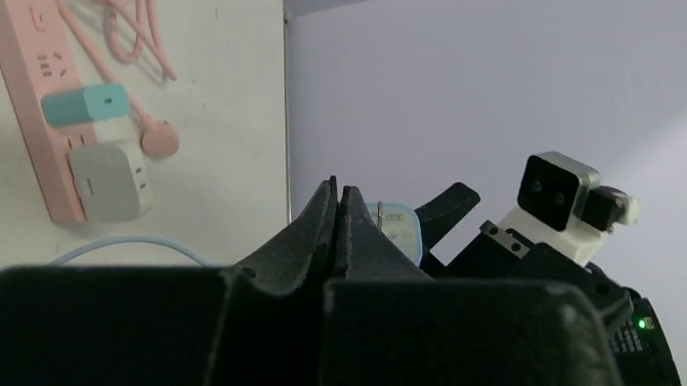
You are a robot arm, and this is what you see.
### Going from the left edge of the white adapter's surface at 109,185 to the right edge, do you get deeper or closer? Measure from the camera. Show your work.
Normal (right, down, forward): (-0.22, 0.32, -0.92)
Result: Closer.

